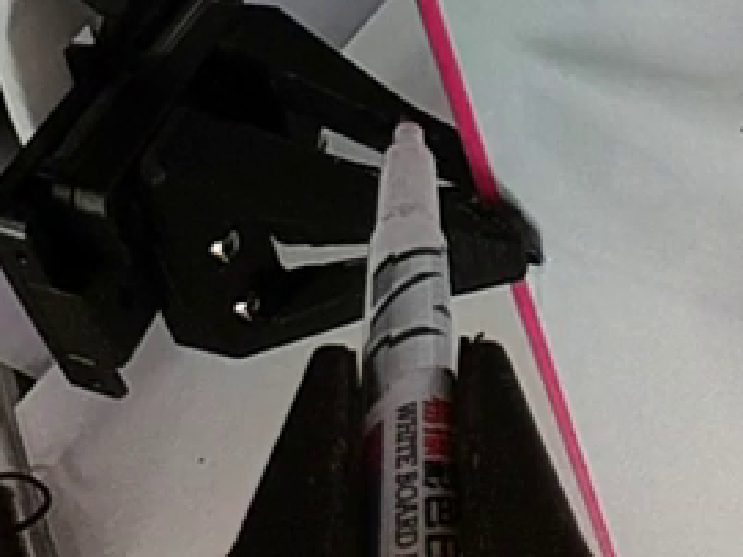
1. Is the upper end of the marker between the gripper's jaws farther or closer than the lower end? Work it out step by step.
Ends: upper <409, 124>; lower <407, 556>
Axis, lower to upper (right, down, forward): (0.04, -0.59, 0.81)
Result: farther
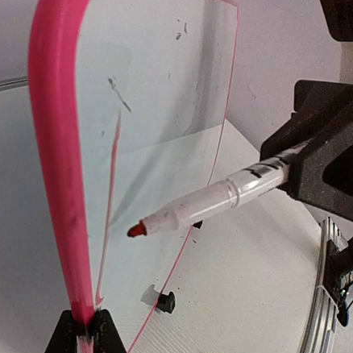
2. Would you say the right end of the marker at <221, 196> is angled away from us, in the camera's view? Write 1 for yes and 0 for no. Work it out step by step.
Ends: right <312, 150>; left <128, 236>
Axis, left to right (right, down, forward): (0.86, -0.33, 0.39)
Result: 1
